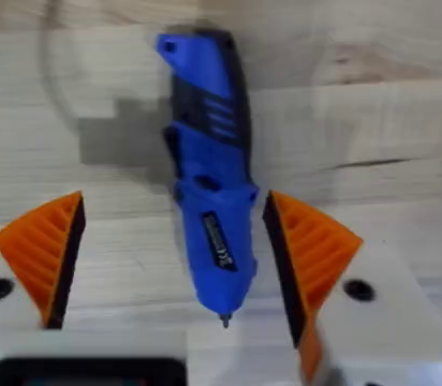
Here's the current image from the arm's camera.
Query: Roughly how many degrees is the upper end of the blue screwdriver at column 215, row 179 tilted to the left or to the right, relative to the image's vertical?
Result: Left by 3 degrees.
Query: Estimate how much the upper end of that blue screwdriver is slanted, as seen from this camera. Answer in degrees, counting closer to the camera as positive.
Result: 24
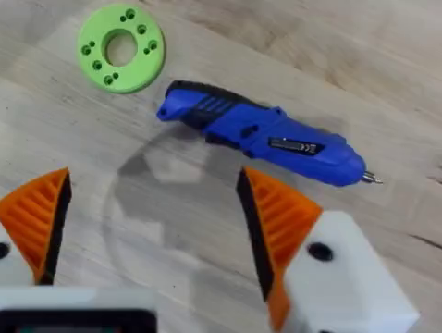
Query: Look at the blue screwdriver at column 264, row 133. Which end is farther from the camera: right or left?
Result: Right.
